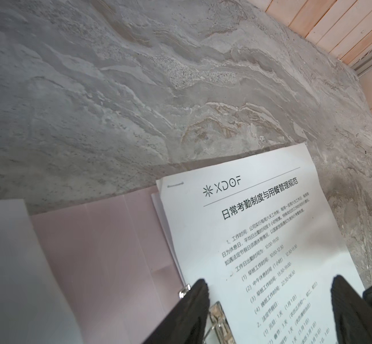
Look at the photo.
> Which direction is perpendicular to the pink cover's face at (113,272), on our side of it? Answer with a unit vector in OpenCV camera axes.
(0.31, -0.33, -0.89)
